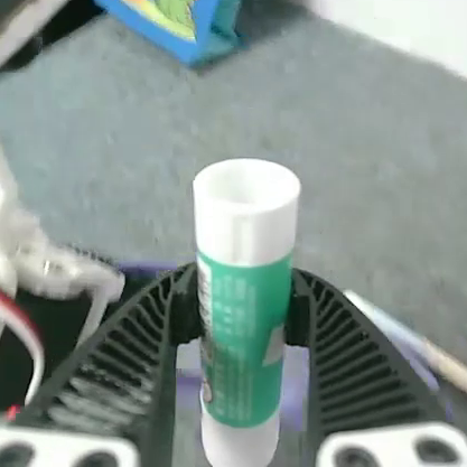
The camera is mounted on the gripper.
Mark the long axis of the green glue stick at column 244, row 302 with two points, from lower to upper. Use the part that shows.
column 240, row 466 and column 248, row 159
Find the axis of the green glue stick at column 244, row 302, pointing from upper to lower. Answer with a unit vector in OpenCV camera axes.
x=-0.01, y=0.85, z=0.52
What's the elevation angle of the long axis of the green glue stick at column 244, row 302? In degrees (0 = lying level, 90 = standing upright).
67 deg
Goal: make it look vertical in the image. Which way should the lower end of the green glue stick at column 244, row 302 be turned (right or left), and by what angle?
turn it 2 deg right
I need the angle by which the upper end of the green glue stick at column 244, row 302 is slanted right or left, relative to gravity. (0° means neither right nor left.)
16 deg right
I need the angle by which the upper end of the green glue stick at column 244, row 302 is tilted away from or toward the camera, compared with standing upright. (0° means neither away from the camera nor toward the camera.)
18 deg away
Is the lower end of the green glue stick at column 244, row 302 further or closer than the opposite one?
further
